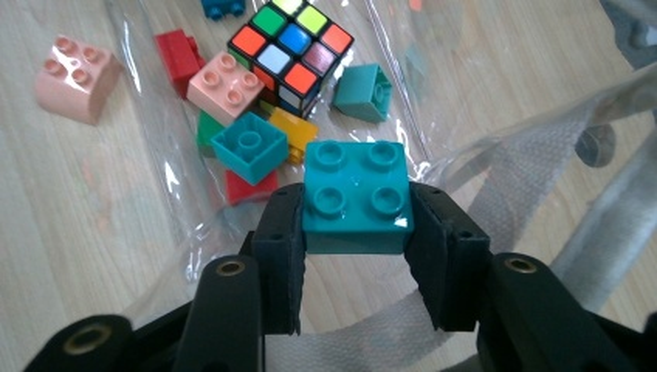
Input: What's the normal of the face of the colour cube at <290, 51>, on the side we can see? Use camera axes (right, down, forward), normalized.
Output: (0.21, -0.17, -0.96)
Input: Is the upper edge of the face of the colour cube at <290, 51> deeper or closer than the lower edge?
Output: deeper
